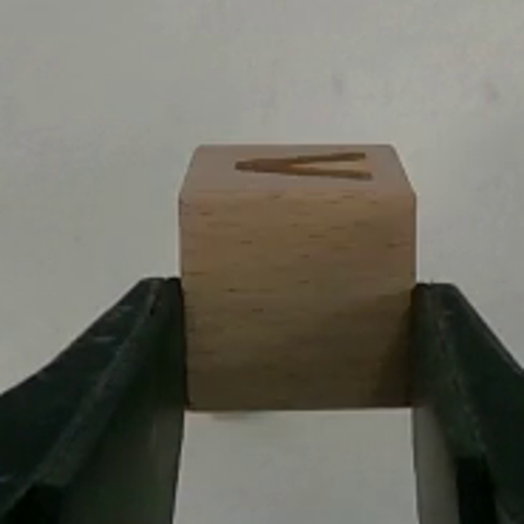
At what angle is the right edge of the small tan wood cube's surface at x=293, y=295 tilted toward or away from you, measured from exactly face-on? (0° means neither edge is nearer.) 1° toward
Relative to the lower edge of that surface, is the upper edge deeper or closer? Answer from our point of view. closer
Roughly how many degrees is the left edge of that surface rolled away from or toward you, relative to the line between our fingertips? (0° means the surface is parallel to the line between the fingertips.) 1° toward
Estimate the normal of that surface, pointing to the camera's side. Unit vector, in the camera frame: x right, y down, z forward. x=-0.05, y=0.28, z=-0.96
